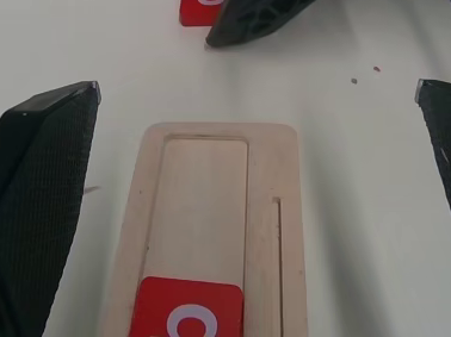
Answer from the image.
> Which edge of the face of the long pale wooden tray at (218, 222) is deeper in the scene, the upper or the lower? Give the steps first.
Normal (right, down, forward): x=-0.08, y=-0.52, z=-0.85
Result: upper
